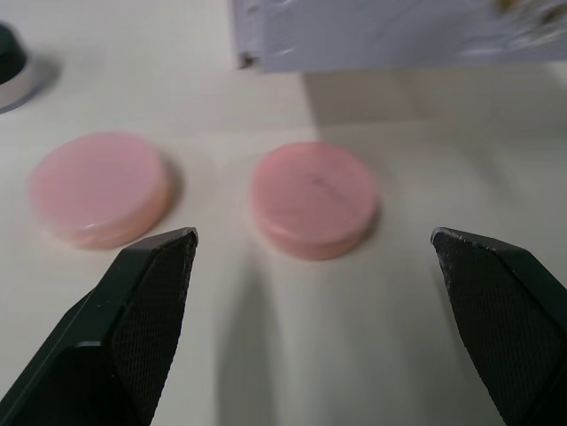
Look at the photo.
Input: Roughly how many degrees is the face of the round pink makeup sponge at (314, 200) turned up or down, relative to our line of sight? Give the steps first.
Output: Normal (right, down, forward): (-0.09, -0.52, -0.85)
Result: 33 degrees up
